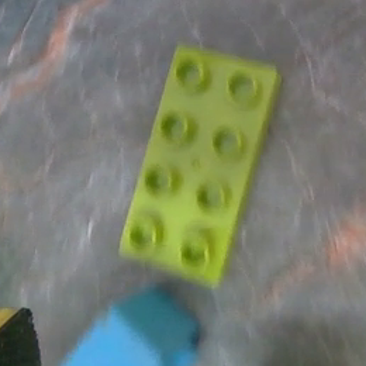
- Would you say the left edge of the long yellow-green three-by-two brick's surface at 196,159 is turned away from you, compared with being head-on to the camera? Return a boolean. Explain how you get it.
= Normal (right, down, forward): [-0.33, 0.01, -0.94]
Result: True
